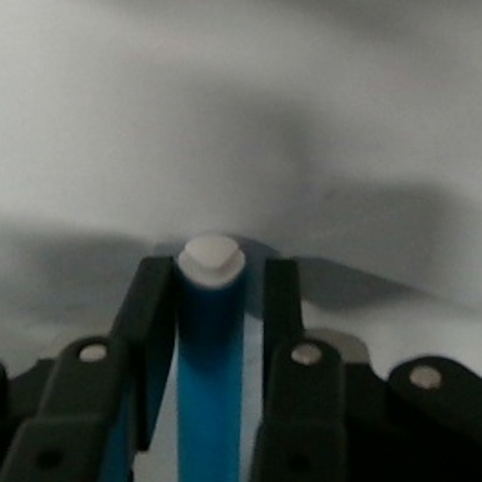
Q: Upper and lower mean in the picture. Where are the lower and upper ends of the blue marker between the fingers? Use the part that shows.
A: (205, 481) and (216, 235)
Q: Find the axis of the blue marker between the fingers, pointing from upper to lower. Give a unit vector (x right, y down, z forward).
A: [-0.05, 0.88, 0.47]
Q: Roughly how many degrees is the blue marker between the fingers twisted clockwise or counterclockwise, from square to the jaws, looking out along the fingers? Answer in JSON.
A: {"direction": "CW", "degrees": 4}
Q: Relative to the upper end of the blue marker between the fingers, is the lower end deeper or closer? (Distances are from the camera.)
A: Deeper.
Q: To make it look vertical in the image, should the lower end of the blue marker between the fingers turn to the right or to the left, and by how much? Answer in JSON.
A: {"turn": "right", "degrees": 3}
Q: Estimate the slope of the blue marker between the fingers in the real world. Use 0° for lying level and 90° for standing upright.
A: 6°.
